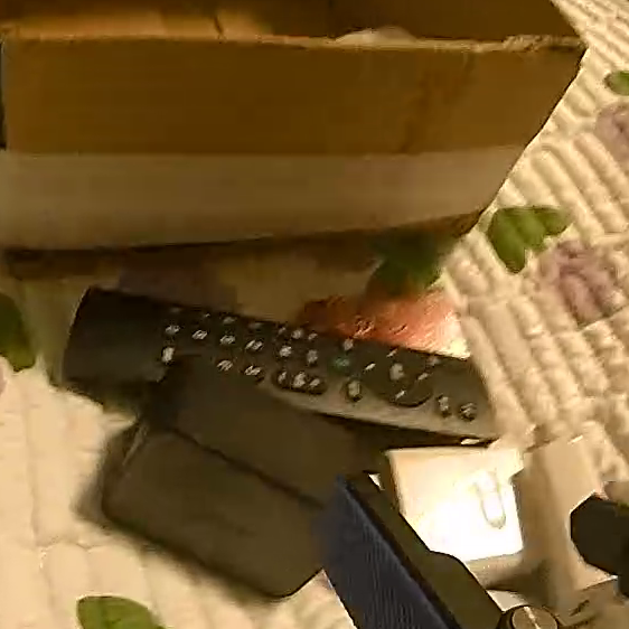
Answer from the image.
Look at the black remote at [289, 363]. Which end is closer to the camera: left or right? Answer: left
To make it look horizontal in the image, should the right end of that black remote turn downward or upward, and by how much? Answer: turn it 13° up
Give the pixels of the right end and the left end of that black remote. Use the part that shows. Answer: [502, 411] and [73, 313]
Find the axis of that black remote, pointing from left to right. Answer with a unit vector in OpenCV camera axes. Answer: (0.96, 0.22, 0.19)
